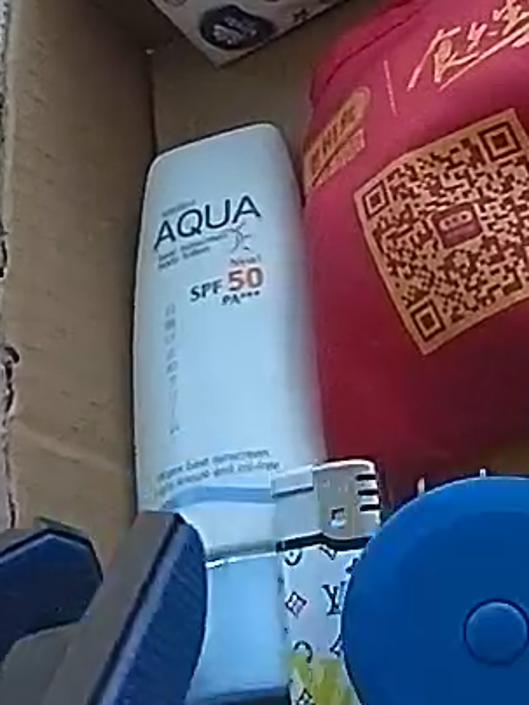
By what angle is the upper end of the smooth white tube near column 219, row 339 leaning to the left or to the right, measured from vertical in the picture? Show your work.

Ends: upper column 233, row 122; lower column 211, row 555
Result: To the right by 3 deg

